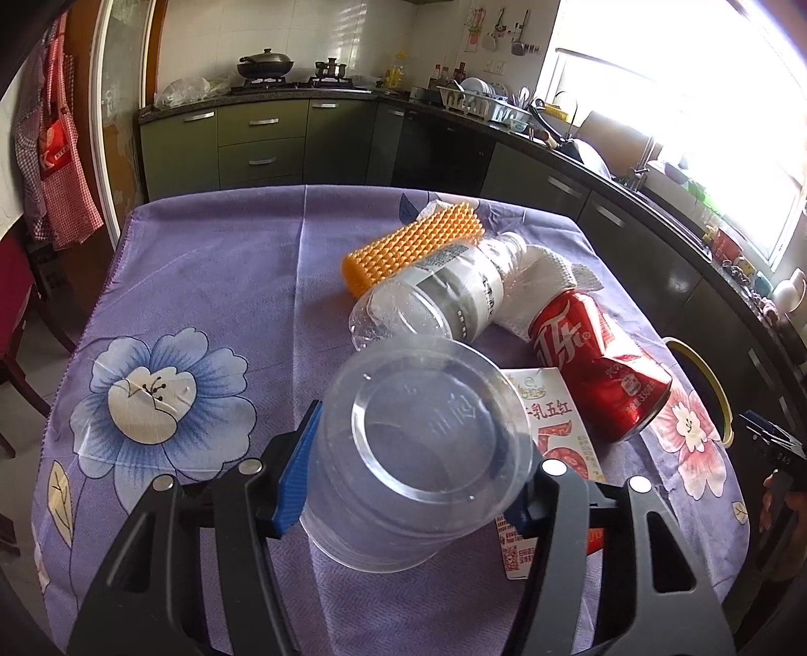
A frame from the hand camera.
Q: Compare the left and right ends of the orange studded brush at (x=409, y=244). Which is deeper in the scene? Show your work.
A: Ends: left (x=344, y=280); right (x=475, y=211)
Axis, right to left (right, down, forward): x=-0.71, y=0.52, z=-0.48
Result: Right.
